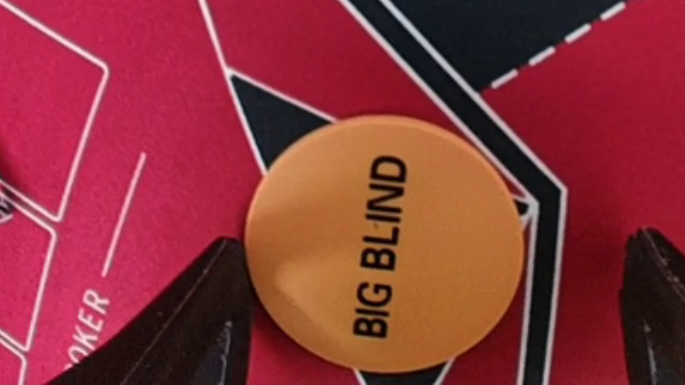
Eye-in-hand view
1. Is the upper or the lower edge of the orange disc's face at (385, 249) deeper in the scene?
lower
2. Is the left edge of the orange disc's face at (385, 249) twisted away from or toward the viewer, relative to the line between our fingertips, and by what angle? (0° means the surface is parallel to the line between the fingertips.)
2 degrees toward
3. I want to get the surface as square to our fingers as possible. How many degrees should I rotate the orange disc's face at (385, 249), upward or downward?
turn it 32 degrees down
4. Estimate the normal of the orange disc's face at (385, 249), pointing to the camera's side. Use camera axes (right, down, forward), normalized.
[-0.11, 0.26, -0.96]
